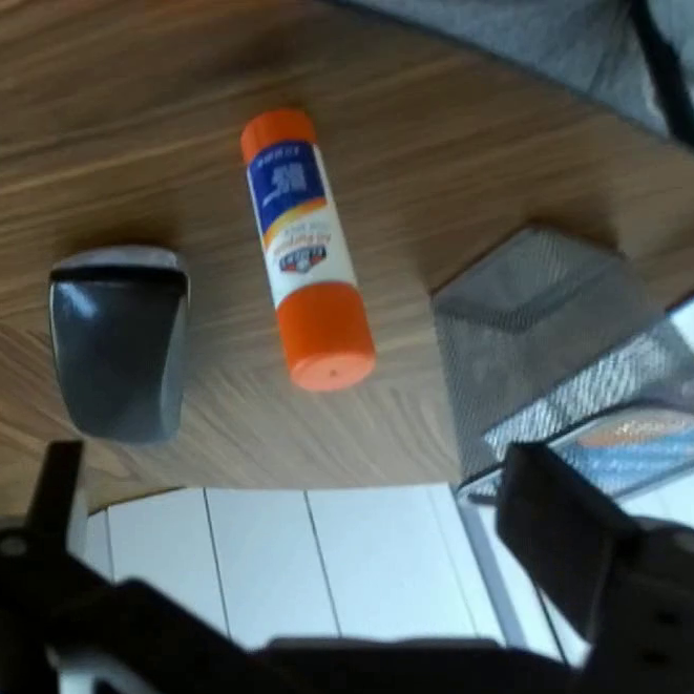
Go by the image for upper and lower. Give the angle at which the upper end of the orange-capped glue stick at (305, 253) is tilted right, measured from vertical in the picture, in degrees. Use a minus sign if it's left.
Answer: -13
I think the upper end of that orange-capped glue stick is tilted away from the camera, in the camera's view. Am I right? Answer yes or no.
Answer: yes
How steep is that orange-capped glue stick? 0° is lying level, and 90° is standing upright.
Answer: 88 degrees
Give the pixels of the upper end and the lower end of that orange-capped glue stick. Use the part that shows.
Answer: (272, 110) and (337, 389)
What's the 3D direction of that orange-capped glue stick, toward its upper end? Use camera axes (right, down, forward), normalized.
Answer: [-0.21, -0.87, 0.44]
